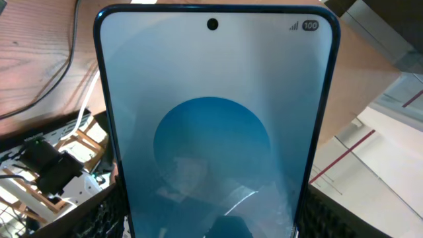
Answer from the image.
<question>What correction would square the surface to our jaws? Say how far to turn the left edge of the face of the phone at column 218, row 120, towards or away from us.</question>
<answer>turn it 3 deg towards us</answer>
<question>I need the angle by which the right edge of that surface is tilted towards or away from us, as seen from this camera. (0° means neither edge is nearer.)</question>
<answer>2 deg towards</answer>
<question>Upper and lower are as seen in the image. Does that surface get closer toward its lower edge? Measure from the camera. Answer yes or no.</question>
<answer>no</answer>
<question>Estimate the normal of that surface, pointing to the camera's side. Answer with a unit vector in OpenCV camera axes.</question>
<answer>[-0.06, 0.37, -0.93]</answer>
